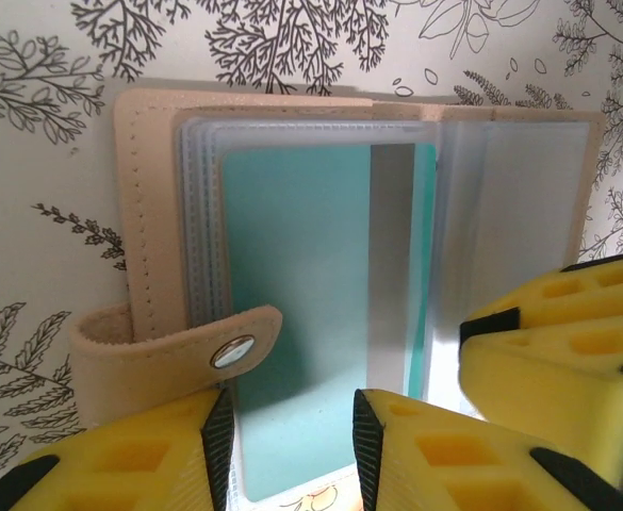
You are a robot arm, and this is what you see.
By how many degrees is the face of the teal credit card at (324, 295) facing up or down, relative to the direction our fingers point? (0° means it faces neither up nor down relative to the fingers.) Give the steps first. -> Normal (right, down, forward): [0.54, 0.24, -0.81]
Fingers: [-0.05, -0.43, 0.90]
Result: 9° up
